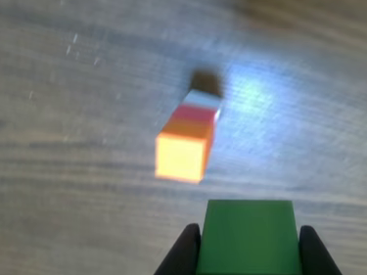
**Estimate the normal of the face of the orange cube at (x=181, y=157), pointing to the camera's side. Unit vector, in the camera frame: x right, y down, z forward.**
x=-0.23, y=0.47, z=-0.85

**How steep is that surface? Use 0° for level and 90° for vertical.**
4 deg

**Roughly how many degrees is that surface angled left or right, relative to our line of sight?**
15 deg left

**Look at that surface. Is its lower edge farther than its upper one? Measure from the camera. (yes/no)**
yes

